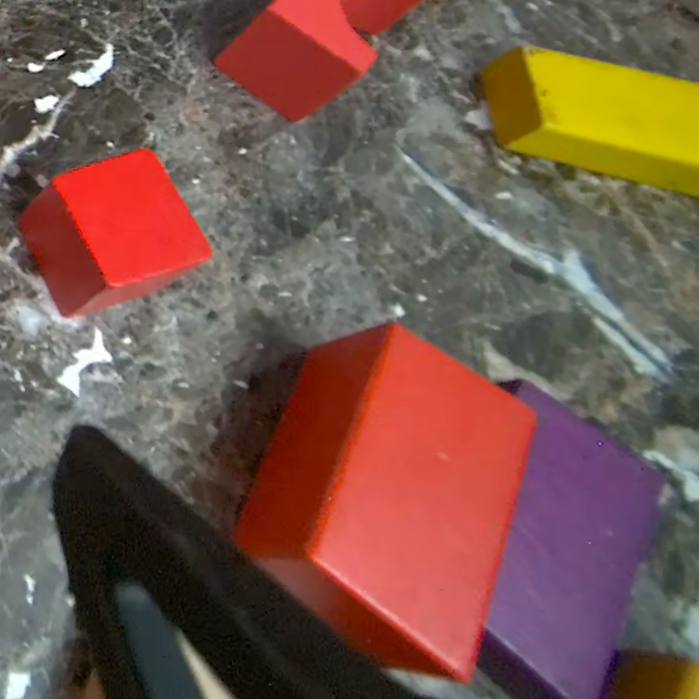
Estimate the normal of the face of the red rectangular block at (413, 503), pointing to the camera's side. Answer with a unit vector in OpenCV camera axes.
[0.57, -0.28, -0.77]
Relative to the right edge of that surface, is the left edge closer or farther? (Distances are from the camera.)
closer
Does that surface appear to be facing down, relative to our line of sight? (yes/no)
no
